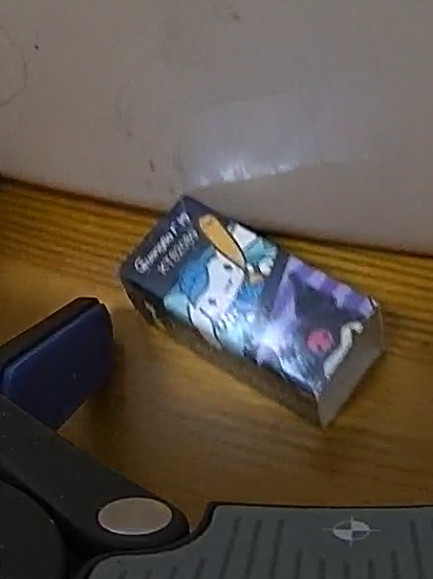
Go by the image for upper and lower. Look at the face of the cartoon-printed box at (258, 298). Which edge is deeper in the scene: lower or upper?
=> Upper
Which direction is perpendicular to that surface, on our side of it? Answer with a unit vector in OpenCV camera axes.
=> (-0.16, -0.50, -0.85)
